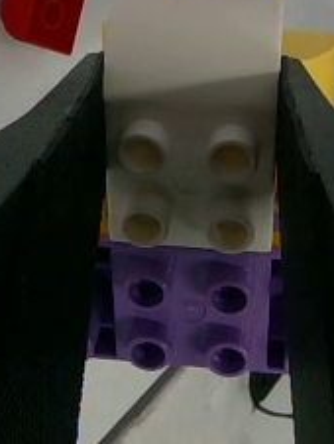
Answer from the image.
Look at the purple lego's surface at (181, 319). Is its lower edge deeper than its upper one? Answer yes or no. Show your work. Normal (right, down, forward): (-0.07, 0.56, -0.83)
Result: yes
